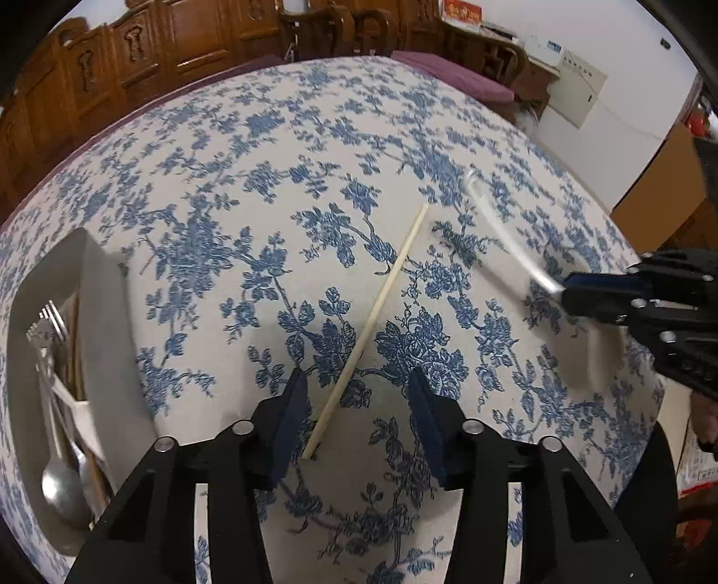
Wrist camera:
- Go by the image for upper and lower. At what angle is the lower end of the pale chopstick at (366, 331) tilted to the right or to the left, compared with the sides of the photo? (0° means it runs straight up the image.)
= to the left by 25 deg
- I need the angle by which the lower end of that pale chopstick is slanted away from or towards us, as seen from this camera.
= towards us by 28 deg
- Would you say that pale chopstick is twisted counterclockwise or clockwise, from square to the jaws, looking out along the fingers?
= clockwise
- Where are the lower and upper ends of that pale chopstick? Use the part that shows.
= (304, 459) and (426, 202)
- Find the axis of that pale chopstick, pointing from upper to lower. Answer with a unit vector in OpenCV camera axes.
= [-0.41, 0.78, -0.46]
